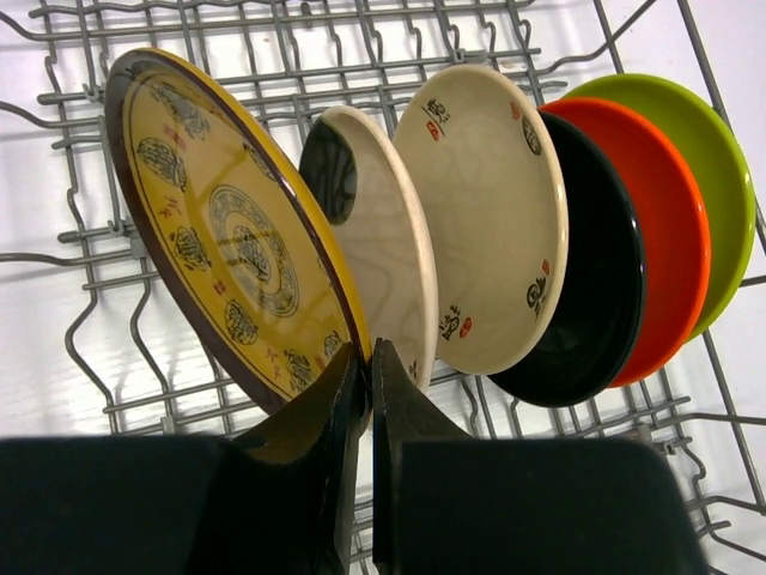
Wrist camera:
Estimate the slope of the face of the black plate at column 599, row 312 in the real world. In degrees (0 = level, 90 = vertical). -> 69 deg
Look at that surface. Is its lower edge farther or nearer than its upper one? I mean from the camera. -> farther
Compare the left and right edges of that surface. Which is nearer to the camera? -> right
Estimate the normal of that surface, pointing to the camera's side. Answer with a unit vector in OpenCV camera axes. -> x=-0.79, y=0.22, z=-0.57
